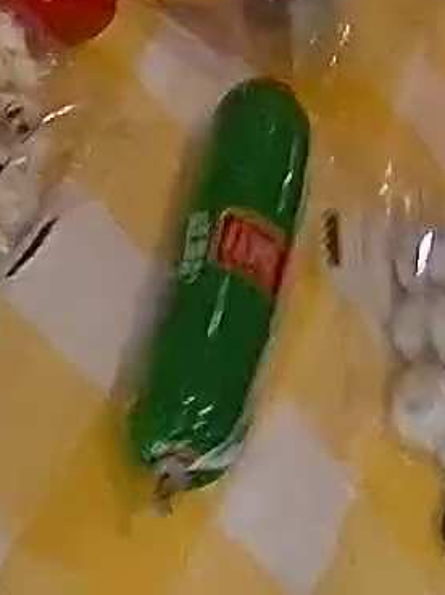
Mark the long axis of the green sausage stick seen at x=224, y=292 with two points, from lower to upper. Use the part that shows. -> x=165, y=501 and x=267, y=78
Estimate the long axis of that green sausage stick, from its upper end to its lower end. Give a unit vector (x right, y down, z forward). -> (-0.24, 0.80, -0.56)
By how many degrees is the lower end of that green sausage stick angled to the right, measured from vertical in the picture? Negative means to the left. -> -14
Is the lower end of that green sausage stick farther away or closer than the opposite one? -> Closer.
